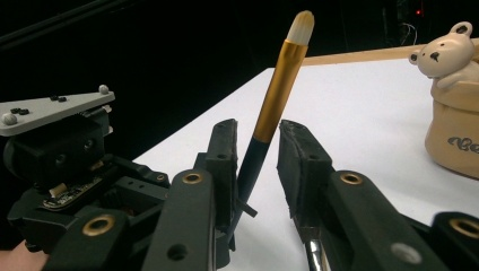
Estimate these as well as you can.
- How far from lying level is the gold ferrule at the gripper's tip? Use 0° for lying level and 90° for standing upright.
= 51°
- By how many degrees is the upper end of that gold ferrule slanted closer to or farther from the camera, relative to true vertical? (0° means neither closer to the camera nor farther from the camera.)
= 0°
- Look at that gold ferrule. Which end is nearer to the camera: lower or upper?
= the upper end
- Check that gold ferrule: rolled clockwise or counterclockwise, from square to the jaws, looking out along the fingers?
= clockwise
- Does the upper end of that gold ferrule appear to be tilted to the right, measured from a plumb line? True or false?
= true
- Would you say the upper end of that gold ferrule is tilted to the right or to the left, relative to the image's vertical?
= to the right
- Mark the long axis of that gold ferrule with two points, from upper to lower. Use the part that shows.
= column 297, row 42 and column 260, row 141
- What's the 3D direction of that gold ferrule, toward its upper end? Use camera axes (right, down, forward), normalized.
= [0.27, -0.84, -0.47]
